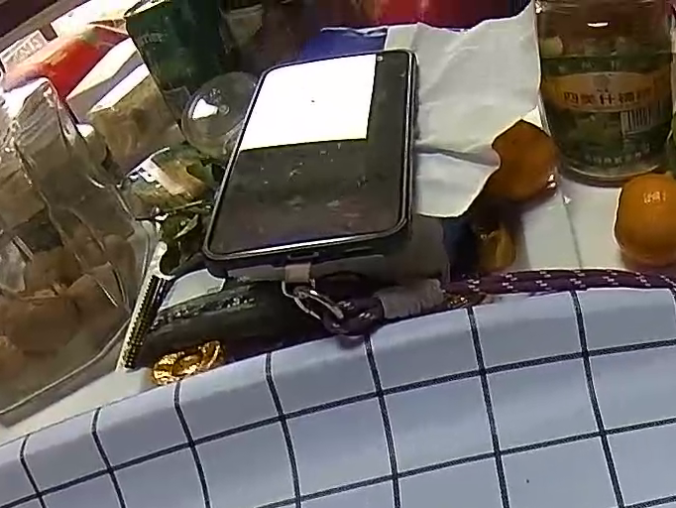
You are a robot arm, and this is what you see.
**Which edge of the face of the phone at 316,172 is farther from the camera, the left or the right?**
left

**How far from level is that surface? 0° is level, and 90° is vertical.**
9°

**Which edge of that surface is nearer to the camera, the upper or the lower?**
lower

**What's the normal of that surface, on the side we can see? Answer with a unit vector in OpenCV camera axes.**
[-0.20, -0.74, -0.64]

